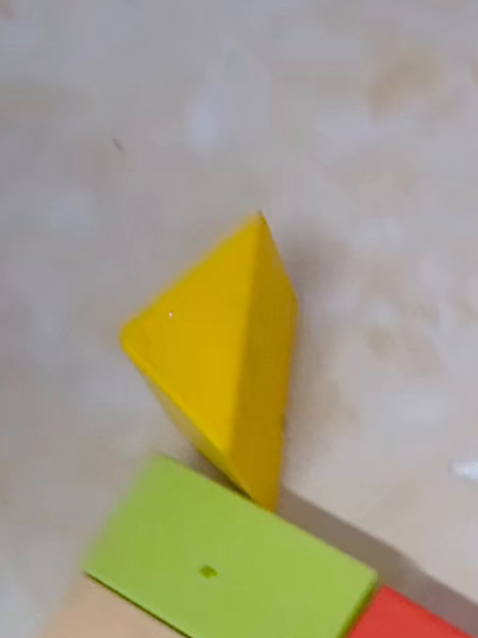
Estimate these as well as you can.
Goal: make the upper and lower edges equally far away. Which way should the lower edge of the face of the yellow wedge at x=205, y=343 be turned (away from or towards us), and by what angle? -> turn it away from us by 39 degrees
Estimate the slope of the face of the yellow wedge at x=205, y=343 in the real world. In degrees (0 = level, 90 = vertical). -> 2 degrees
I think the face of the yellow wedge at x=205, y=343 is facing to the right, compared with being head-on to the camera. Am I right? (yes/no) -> no
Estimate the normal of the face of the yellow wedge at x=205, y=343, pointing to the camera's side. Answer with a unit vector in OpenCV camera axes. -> x=-0.29, y=-0.61, z=-0.74
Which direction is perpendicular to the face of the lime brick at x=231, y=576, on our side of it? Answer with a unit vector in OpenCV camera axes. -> x=-0.32, y=-0.61, z=-0.72
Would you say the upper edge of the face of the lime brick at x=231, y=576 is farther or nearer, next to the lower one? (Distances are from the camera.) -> farther
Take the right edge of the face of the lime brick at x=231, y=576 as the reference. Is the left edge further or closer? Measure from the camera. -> further
